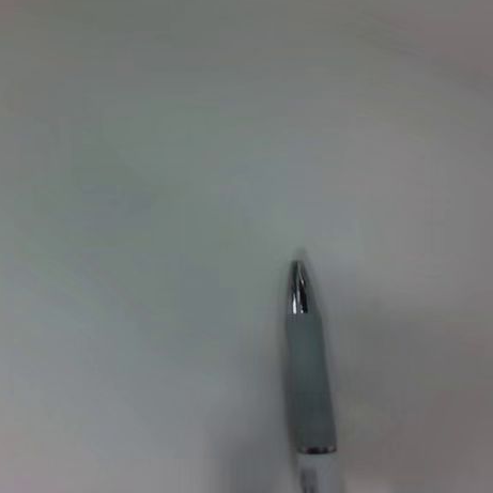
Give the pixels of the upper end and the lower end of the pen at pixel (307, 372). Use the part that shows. (297, 261) and (318, 492)
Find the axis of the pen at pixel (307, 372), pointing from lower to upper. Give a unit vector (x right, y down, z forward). x=-0.07, y=-0.98, z=0.16
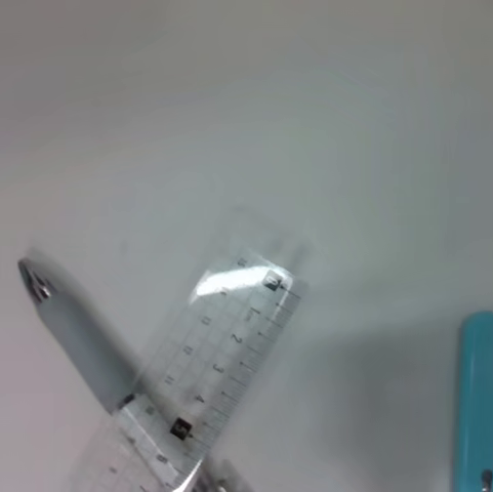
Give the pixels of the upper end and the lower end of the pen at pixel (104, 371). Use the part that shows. (24, 258) and (181, 483)
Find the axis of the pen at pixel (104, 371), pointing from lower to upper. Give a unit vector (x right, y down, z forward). x=-0.59, y=-0.78, z=0.22
